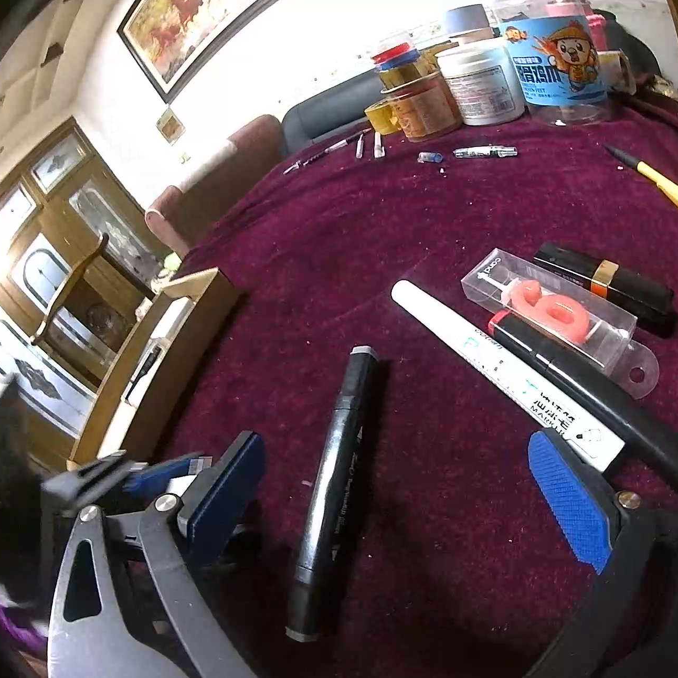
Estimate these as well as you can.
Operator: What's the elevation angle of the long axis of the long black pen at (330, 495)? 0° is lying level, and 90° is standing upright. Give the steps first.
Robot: Ends: lower (299, 641); upper (367, 346)
Axis, upper to lower (right, down, forward): (-0.26, 0.82, -0.51)
Up: (-0.53, -0.57, -0.63)
Result: 0 degrees
